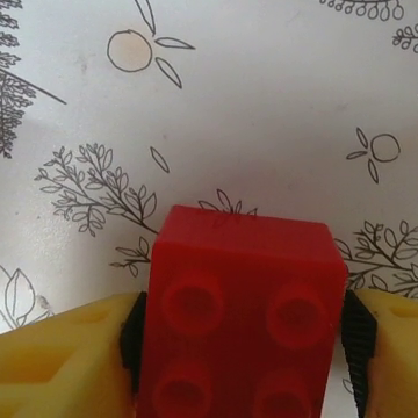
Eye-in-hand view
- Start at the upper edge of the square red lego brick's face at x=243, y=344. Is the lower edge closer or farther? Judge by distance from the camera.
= farther
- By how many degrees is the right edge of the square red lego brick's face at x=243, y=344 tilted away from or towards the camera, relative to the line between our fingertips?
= 2° towards
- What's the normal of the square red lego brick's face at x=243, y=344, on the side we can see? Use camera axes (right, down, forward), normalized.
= [-0.11, 0.29, -0.95]
